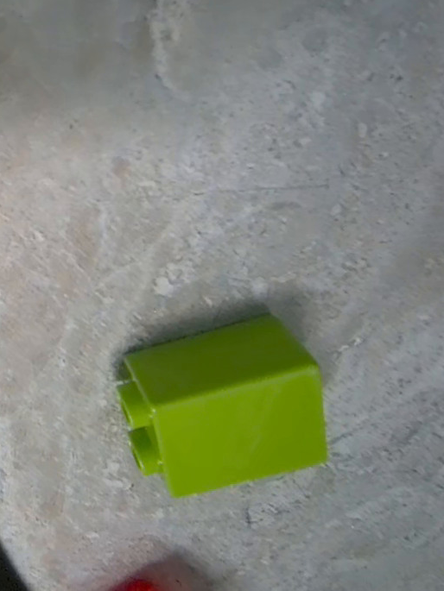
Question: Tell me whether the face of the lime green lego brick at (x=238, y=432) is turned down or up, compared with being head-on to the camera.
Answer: Down

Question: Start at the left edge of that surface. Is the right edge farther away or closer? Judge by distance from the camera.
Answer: Farther away

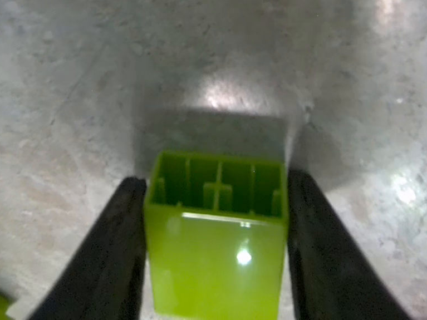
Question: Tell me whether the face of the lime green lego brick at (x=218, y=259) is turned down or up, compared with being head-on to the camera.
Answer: Down

